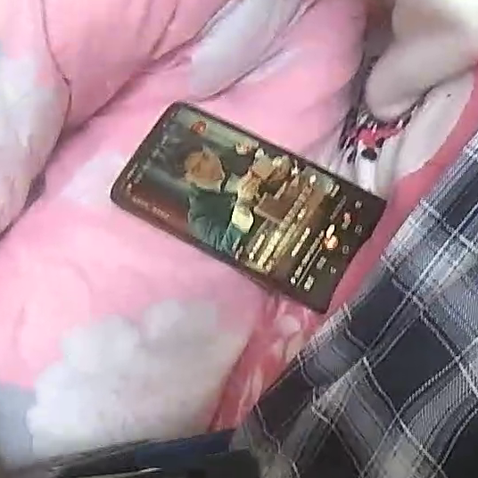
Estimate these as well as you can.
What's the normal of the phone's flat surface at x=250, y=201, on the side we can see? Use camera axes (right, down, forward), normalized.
[-0.17, -0.31, -0.94]
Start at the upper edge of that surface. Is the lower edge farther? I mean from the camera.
no
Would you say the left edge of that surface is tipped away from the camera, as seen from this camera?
yes
